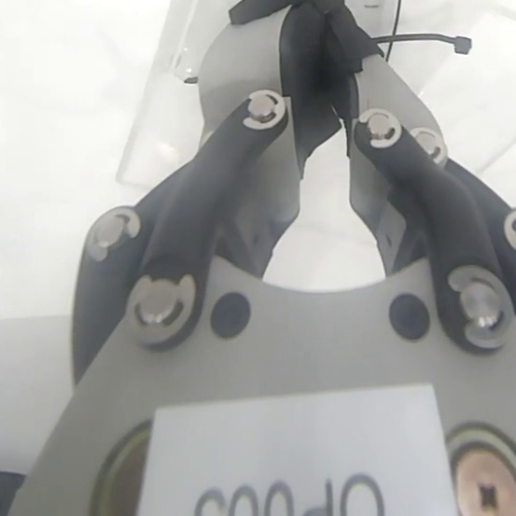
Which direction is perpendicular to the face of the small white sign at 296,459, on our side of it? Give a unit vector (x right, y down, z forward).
x=-0.09, y=-0.52, z=-0.85

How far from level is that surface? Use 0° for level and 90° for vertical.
85 deg.

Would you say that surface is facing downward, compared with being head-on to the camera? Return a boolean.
False

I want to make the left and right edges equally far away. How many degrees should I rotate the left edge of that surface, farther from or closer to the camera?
Turn it 2 deg closer to the camera.

